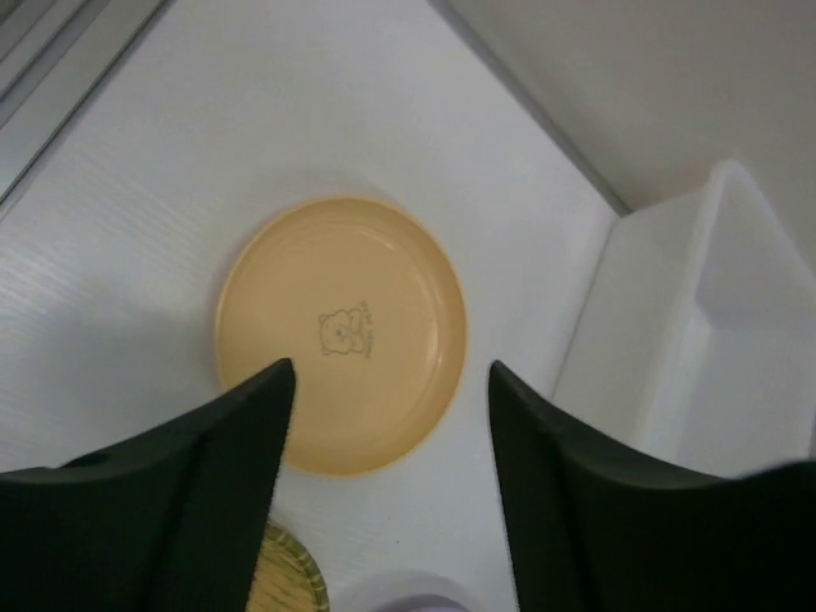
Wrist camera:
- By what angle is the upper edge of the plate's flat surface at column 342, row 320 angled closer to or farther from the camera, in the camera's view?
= closer to the camera by 1 degree
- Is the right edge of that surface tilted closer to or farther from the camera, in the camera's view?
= farther from the camera
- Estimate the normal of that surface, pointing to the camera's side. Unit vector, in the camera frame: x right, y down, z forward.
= (0.56, 0.00, -0.83)
